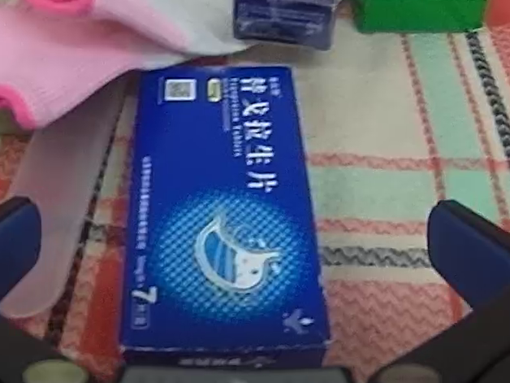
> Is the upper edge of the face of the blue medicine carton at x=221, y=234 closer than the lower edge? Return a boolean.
False
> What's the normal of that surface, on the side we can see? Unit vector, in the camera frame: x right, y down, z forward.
x=0.03, y=-0.59, z=-0.81
